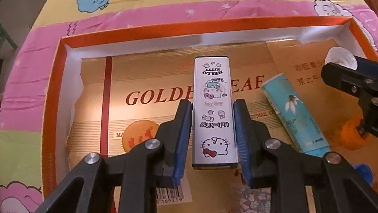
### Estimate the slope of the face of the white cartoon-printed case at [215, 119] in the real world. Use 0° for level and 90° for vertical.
5°

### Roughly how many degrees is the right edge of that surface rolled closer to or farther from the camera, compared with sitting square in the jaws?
1° farther from the camera

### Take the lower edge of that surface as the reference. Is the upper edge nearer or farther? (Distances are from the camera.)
farther

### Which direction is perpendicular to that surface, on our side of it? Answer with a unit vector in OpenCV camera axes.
x=-0.07, y=-0.44, z=-0.90

